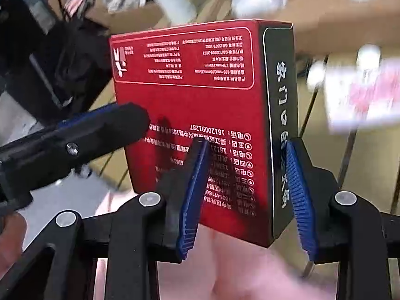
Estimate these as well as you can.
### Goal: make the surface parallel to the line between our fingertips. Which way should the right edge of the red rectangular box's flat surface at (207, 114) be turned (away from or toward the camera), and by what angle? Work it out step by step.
Normal (right, down, forward): (-0.62, 0.32, -0.72)
Line between the fingertips: (0.99, 0.03, -0.16)
Result: turn it away from the camera by 29 degrees

